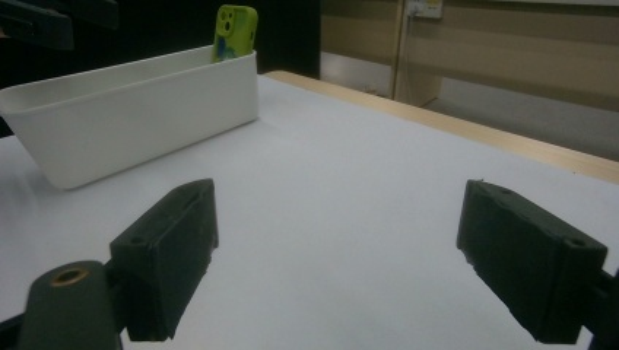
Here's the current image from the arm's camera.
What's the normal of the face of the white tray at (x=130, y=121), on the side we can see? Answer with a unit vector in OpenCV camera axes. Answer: (0.66, 0.43, -0.62)
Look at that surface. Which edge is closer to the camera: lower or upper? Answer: the upper edge
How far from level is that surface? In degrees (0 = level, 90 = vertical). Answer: 89°
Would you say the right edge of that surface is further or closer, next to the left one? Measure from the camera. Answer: further
